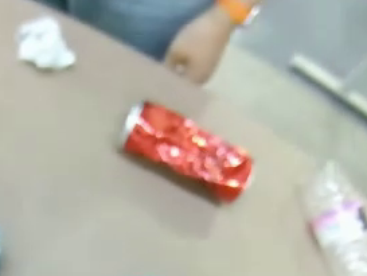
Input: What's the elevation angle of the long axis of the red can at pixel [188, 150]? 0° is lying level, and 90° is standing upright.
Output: 1 degree
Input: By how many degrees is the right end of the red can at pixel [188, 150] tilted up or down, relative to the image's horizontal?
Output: Down by 27 degrees
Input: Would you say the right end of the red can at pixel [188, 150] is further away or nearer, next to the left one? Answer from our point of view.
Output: Further away
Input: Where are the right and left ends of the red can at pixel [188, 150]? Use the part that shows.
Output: [249, 183] and [125, 119]
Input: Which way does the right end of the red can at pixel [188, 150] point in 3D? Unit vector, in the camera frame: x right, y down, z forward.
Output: (0.88, 0.45, 0.12)
